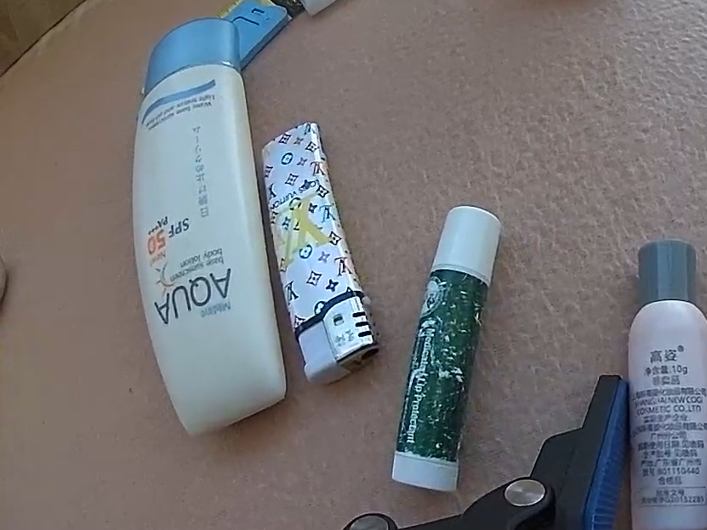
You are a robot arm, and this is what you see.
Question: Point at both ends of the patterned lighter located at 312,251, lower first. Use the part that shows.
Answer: 346,376 and 292,124

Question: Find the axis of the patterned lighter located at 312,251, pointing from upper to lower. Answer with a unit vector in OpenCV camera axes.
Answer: x=0.25, y=0.83, z=-0.51

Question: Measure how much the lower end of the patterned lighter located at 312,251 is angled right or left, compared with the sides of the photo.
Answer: right by 12°

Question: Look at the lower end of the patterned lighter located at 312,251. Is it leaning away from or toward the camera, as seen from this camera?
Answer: toward the camera

